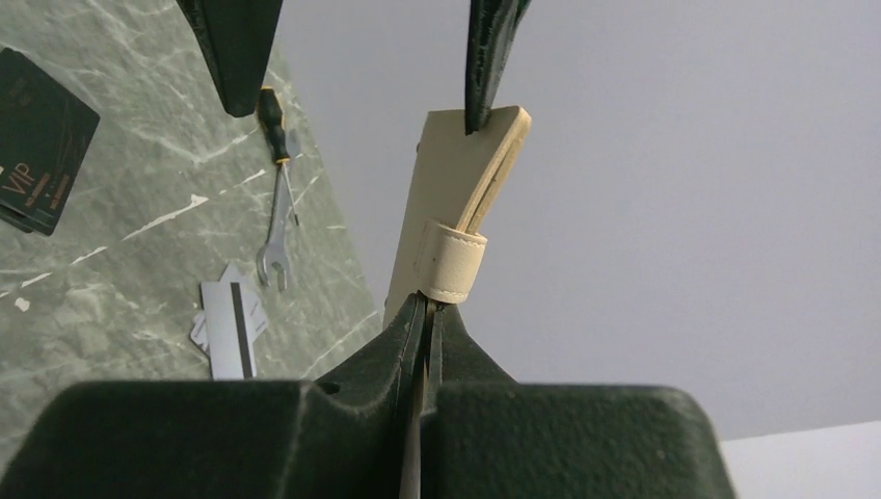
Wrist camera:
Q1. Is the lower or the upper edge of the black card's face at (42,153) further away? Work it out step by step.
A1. Normal (right, down, forward): [0.96, -0.21, -0.17]
Result: Upper.

